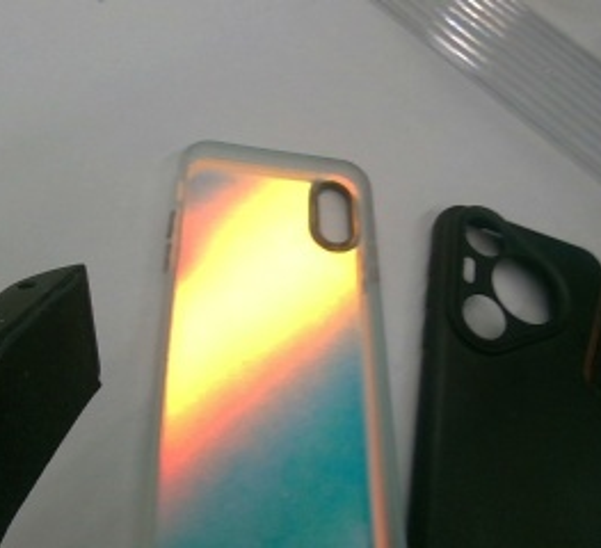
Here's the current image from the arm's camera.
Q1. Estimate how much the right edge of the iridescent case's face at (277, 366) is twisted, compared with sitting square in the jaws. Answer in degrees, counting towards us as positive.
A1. -14

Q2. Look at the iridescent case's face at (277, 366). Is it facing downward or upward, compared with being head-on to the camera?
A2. Up.

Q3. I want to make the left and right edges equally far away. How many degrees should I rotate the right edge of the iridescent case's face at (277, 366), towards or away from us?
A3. Turn it 13 degrees towards us.

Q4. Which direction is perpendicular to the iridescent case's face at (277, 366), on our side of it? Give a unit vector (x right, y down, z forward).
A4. x=0.26, y=-0.43, z=-0.86

